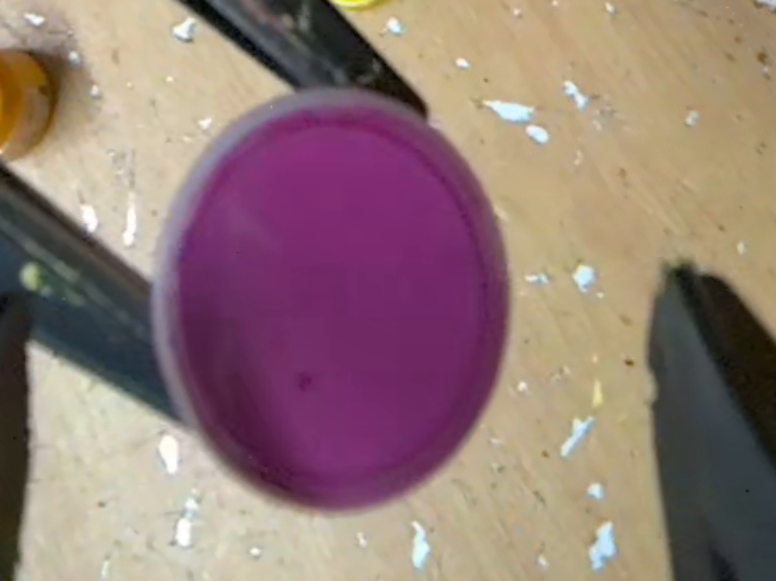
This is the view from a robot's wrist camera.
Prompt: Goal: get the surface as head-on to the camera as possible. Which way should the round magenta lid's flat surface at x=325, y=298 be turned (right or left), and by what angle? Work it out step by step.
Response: Normal (right, down, forward): [0.09, 0.22, -0.97]
Result: turn it 3 deg left

